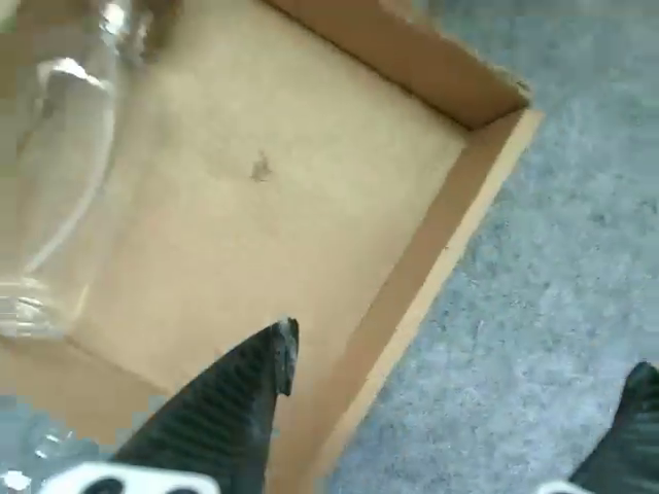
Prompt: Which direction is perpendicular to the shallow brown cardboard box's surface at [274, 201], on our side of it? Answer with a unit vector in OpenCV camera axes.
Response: (-0.06, 0.07, -1.00)

